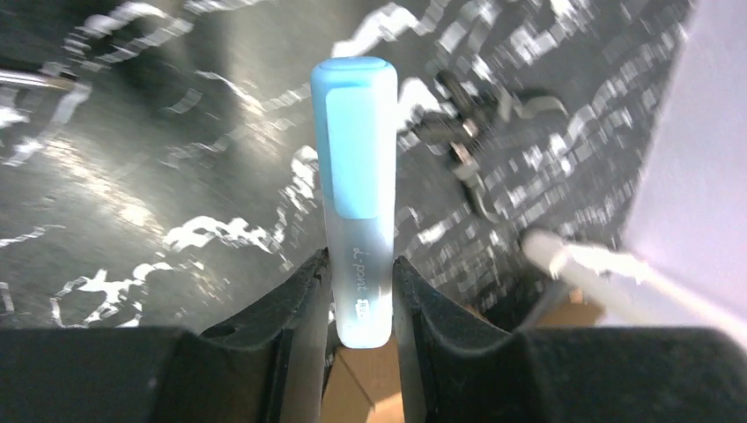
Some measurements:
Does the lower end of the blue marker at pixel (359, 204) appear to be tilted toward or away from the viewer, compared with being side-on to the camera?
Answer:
Away from the viewer.
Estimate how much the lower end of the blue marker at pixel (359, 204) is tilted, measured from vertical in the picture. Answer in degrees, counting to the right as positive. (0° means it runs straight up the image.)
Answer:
2
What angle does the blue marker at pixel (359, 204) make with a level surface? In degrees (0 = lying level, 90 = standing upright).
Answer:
0 degrees.
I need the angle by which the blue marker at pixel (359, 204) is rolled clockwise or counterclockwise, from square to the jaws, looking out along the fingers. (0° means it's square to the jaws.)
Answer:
1 degree counterclockwise.
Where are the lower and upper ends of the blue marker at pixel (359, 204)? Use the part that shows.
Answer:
(364, 348) and (355, 57)
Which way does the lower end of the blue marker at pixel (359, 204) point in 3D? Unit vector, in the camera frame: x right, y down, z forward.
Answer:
(0.00, 0.81, 0.59)
